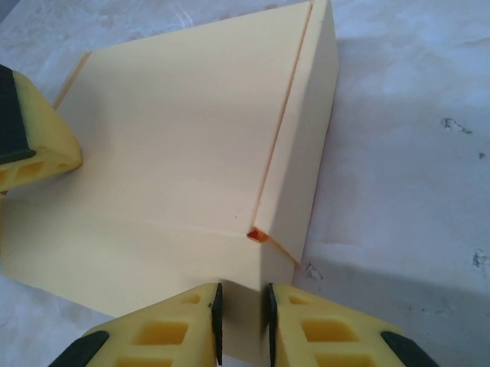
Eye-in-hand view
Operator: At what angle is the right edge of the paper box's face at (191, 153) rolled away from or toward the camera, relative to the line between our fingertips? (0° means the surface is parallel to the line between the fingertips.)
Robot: toward by 23°
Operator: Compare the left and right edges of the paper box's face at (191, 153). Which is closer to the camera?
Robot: right
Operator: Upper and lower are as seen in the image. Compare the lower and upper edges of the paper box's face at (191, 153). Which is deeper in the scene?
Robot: upper
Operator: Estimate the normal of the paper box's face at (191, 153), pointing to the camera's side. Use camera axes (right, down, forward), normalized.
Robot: [-0.38, -0.39, -0.84]
